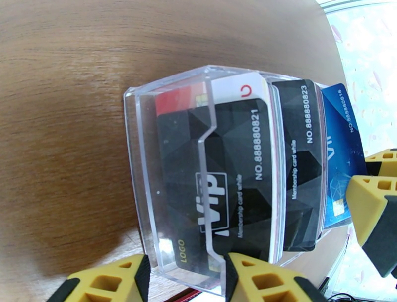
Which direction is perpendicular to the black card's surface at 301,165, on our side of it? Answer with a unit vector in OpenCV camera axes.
x=-0.15, y=0.11, z=-0.98

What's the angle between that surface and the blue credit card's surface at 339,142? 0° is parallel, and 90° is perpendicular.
7 deg.

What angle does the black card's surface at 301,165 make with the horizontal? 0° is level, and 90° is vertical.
45 deg.

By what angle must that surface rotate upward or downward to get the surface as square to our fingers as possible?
Turn it 20 deg down.

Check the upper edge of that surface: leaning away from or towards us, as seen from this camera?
Towards.

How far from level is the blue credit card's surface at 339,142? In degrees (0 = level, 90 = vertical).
51 deg.

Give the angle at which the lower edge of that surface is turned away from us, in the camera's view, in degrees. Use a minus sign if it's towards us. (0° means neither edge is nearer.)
3

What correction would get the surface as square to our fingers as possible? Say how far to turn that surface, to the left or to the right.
Turn it 19 deg right.

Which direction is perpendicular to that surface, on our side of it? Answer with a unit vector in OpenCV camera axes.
x=-0.26, y=0.08, z=-0.96

